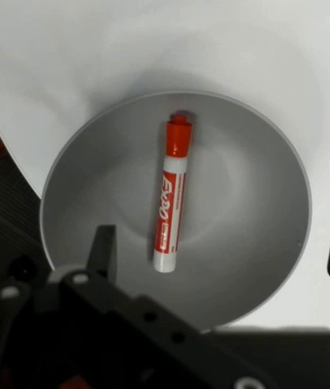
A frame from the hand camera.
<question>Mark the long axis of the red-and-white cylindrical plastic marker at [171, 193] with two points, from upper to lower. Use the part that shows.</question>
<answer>[181, 114] and [162, 272]</answer>
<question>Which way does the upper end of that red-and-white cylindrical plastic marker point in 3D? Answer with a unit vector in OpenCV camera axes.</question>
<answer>x=0.11, y=-0.94, z=-0.31</answer>
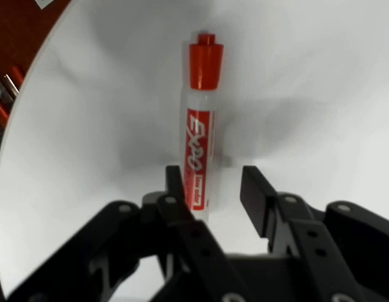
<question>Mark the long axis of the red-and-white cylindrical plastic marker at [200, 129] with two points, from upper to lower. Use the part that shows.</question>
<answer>[204, 33] and [196, 220]</answer>
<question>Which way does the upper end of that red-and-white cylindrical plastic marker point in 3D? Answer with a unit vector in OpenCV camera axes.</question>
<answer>x=0.03, y=-0.94, z=-0.35</answer>
